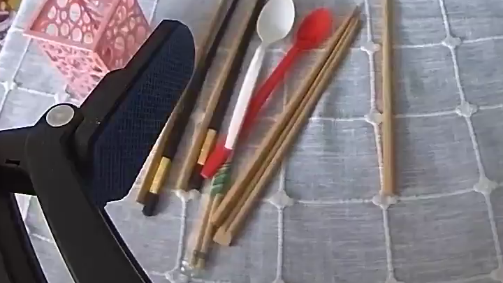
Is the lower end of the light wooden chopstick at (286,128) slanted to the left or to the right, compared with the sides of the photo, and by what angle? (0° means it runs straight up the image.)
left by 33 degrees
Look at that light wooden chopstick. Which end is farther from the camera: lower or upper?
upper
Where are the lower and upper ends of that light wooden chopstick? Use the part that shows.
(213,240) and (358,12)
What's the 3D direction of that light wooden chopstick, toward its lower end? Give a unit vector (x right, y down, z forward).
(-0.54, 0.81, -0.25)
